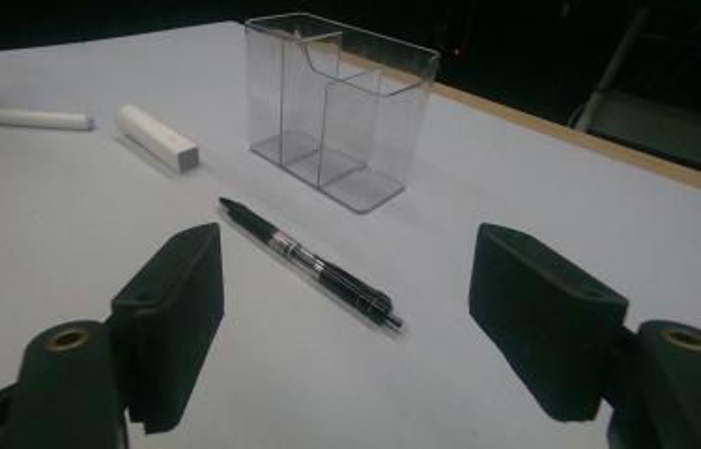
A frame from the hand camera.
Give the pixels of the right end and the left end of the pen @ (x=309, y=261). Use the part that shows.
(x=403, y=324) and (x=218, y=200)

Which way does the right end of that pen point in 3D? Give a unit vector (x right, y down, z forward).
[0.78, 0.45, -0.43]

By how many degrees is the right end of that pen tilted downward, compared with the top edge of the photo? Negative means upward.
34

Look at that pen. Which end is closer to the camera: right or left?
Right

